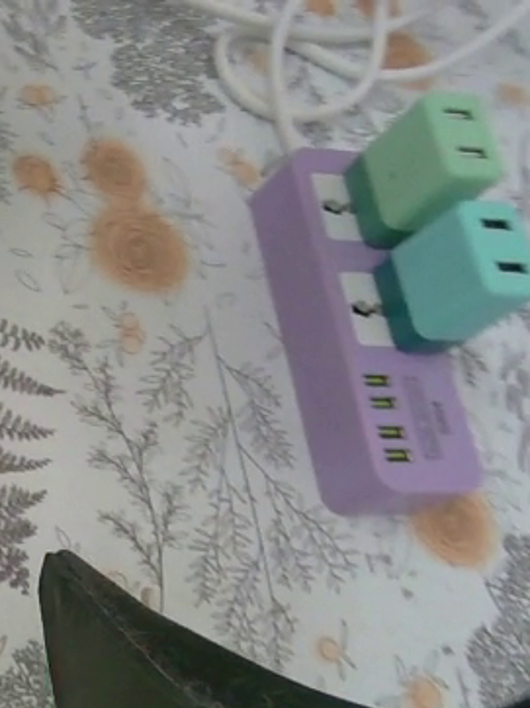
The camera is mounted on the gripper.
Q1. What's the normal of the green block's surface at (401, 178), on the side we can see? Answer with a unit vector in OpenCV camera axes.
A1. x=-0.80, y=-0.04, z=-0.59

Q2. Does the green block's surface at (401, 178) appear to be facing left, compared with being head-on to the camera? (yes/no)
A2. Yes.

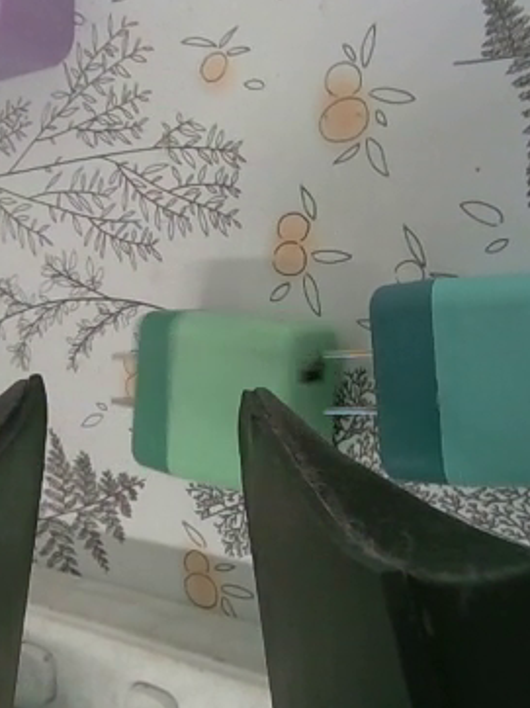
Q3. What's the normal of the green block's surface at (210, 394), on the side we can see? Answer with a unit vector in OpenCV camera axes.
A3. x=-0.43, y=0.02, z=-0.90

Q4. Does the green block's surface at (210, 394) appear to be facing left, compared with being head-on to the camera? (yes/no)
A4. Yes.

